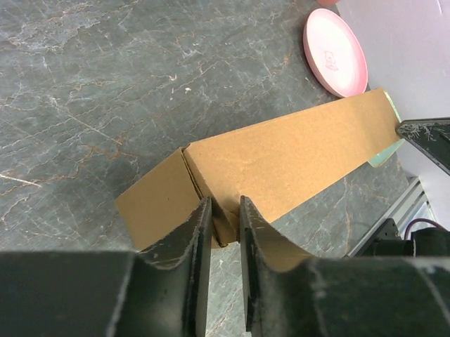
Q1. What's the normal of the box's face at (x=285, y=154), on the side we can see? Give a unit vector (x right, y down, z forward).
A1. (0.49, -0.30, -0.82)

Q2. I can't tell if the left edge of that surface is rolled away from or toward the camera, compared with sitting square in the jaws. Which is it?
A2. Toward.

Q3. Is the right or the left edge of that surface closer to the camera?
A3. Left.

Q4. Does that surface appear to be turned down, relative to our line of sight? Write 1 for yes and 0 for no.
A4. 0

